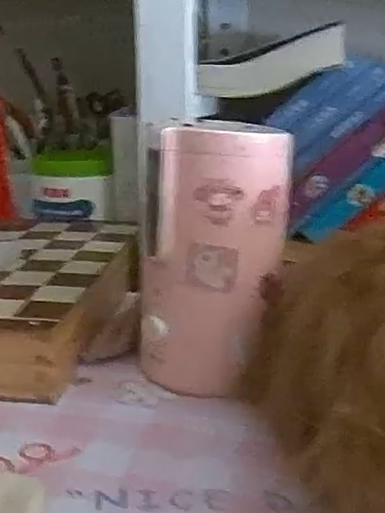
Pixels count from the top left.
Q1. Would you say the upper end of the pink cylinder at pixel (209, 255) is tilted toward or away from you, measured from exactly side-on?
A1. Toward me

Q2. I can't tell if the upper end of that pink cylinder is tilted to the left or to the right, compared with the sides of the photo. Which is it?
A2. To the right

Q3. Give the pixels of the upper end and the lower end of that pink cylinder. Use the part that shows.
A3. (238, 120) and (179, 392)

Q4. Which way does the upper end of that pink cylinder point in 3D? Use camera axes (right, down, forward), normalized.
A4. (0.20, -0.95, -0.24)

